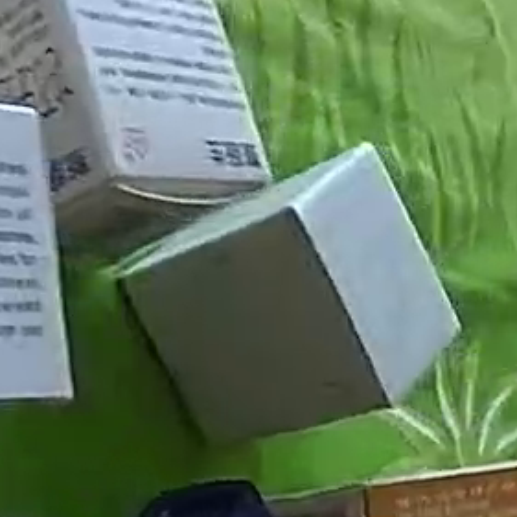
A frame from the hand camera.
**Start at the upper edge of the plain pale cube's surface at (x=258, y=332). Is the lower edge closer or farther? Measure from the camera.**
Farther.

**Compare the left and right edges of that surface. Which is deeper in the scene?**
Left.

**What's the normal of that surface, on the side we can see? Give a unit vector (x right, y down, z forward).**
x=-0.48, y=0.41, z=-0.78

